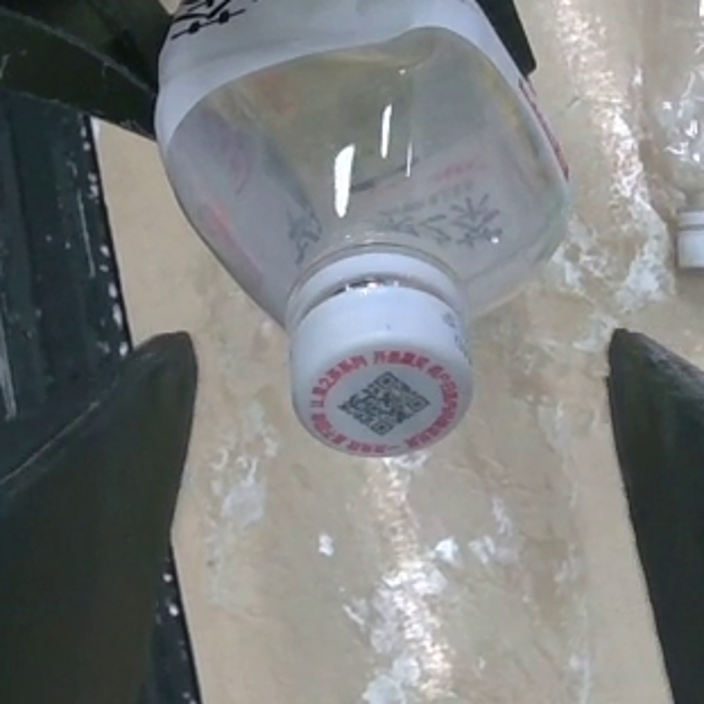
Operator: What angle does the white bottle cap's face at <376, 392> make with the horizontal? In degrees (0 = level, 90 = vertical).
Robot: 49°
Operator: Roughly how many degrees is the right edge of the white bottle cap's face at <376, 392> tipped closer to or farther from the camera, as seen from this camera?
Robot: farther by 5°
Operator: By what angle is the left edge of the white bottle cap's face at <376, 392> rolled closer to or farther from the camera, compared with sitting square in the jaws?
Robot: closer by 5°
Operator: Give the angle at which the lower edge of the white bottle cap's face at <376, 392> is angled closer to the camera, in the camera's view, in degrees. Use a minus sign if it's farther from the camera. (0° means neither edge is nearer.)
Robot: -43
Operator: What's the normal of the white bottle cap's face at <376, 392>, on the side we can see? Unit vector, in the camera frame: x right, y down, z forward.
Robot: (0.04, 0.65, -0.76)
